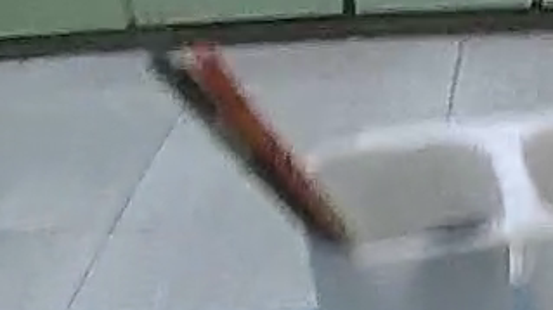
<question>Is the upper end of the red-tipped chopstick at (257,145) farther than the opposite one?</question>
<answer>No.</answer>
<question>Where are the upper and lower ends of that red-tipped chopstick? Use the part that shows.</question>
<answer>(169,42) and (347,246)</answer>
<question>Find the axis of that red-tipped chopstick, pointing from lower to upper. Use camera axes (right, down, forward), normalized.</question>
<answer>(-0.47, -0.54, -0.70)</answer>
